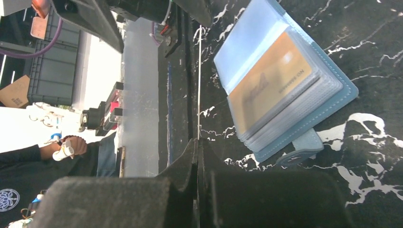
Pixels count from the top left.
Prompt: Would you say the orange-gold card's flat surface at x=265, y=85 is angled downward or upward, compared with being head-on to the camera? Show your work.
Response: Normal (right, down, forward): x=-0.86, y=-0.20, z=-0.46
Result: upward

